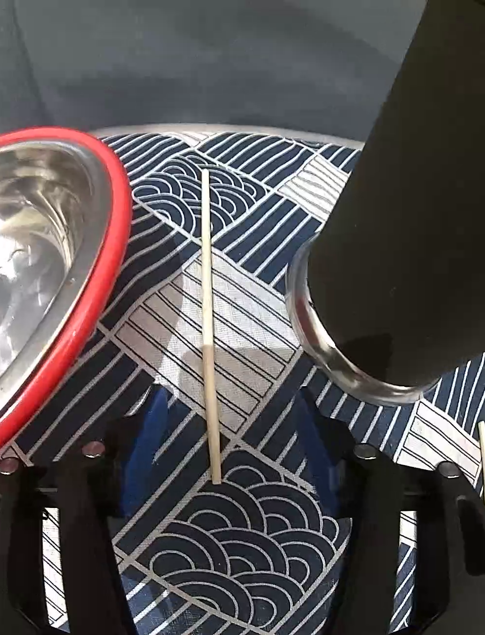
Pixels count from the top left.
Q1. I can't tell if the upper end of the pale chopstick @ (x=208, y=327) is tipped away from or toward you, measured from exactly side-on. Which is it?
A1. away

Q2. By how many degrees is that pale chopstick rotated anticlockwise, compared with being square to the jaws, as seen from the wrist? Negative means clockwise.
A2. 4

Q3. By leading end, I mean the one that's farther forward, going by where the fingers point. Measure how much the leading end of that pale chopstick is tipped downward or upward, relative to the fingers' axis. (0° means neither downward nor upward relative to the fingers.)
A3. 49° up

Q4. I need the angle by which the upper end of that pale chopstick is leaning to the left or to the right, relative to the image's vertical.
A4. 2° left

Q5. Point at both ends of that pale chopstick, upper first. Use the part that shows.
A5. (x=205, y=169) and (x=214, y=484)

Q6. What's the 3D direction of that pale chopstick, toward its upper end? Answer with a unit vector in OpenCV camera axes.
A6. (-0.08, -0.90, 0.43)

